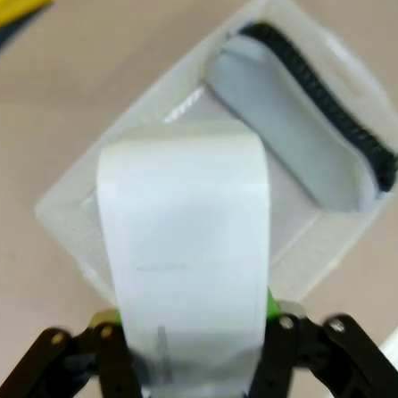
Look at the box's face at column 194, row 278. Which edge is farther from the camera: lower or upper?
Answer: Lower
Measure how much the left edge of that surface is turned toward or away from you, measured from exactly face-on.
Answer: 4 degrees toward
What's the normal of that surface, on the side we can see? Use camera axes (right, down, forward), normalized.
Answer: [0.07, 0.30, -0.95]
